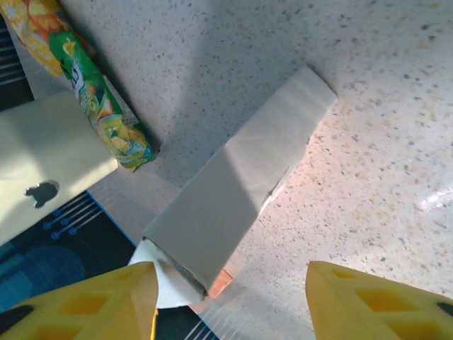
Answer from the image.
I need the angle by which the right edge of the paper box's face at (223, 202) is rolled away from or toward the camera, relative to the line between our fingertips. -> 22° away.
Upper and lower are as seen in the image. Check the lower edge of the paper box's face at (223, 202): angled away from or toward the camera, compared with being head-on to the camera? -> Toward.
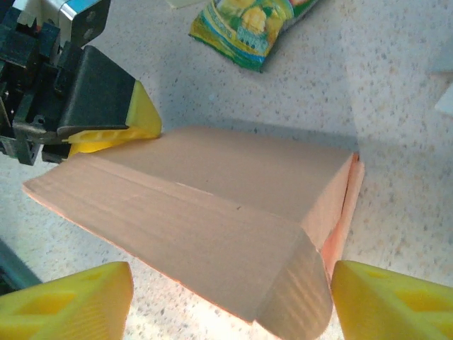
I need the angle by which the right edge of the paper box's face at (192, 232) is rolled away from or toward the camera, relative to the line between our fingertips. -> 6° toward.
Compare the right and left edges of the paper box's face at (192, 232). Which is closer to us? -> Right.
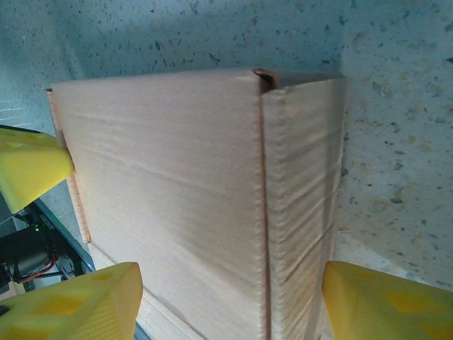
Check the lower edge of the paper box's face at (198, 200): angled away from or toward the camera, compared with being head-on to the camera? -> Away.
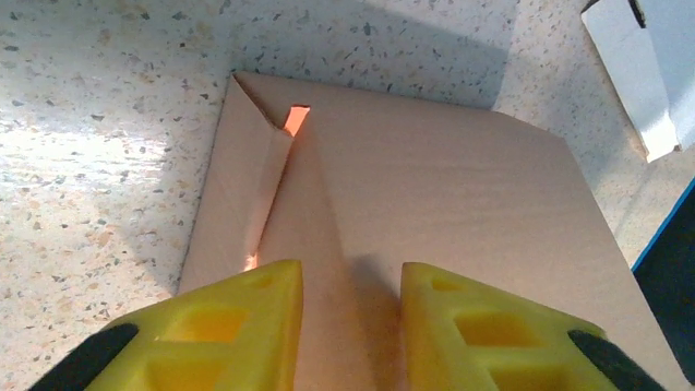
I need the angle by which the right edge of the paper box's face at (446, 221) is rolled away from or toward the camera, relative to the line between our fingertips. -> 33° away.
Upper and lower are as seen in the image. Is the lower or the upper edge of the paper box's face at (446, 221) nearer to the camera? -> Lower.
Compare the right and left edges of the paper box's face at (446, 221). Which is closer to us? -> Left.
